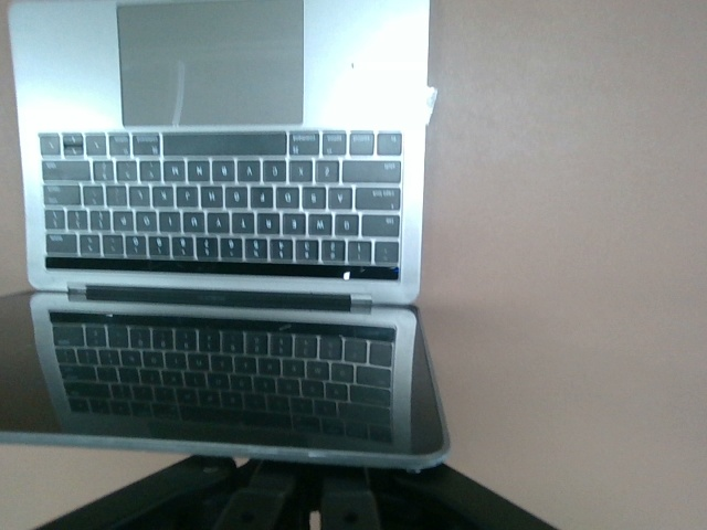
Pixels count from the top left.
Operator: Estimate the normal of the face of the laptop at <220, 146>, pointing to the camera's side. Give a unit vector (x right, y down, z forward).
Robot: [-0.12, 0.12, -0.99]
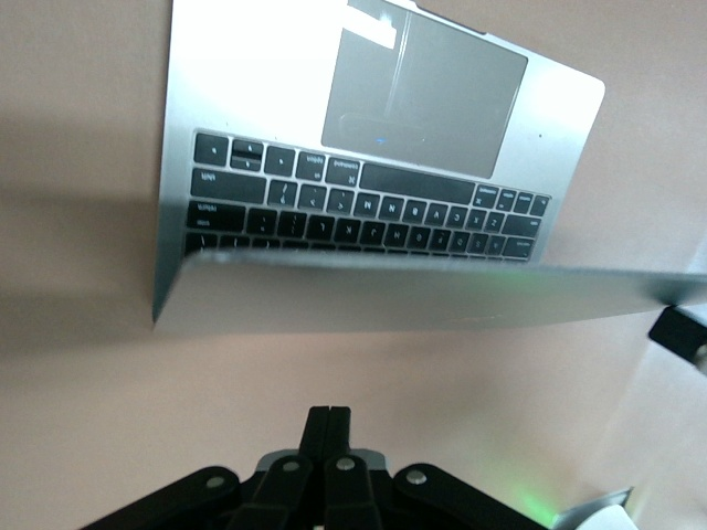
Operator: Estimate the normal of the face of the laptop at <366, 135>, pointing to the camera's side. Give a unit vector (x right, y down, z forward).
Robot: [0.40, 0.38, -0.83]
